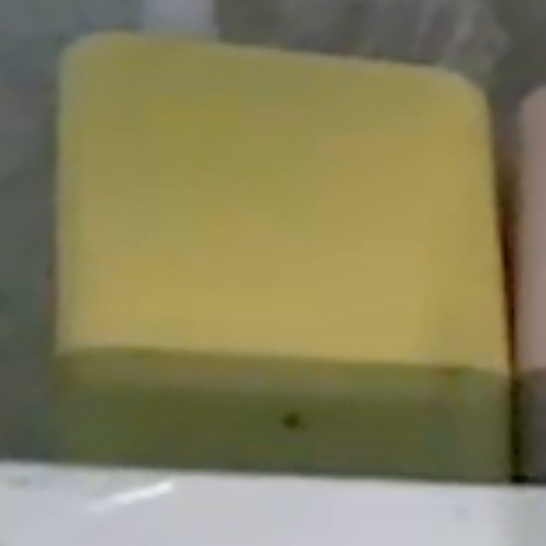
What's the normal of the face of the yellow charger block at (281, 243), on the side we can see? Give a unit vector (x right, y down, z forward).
x=0.05, y=-0.38, z=-0.93
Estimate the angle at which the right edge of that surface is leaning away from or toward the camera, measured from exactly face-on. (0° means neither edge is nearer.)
away from the camera by 3 degrees
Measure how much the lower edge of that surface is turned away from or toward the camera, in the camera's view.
toward the camera by 23 degrees
